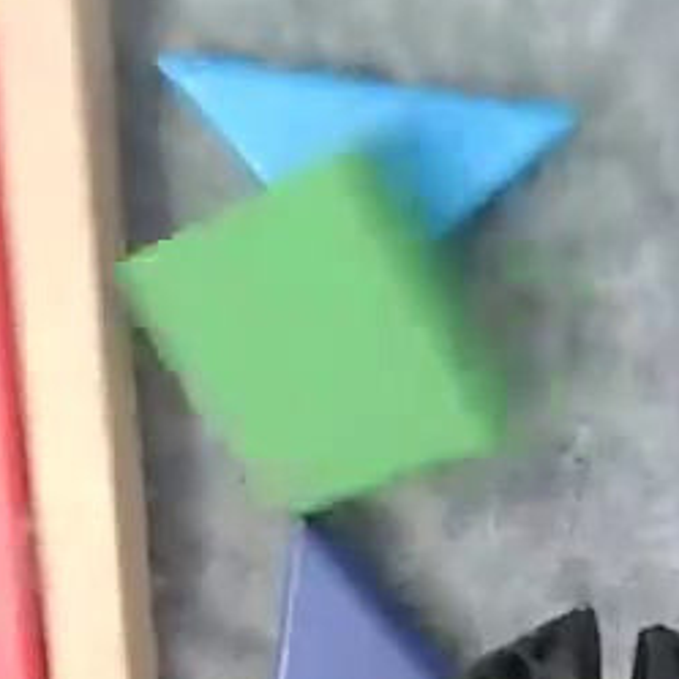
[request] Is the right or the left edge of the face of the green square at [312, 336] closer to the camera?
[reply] right
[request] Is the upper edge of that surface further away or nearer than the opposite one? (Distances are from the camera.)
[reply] nearer
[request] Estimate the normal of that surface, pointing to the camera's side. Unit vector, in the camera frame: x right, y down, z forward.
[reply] (-0.37, 0.42, -0.83)
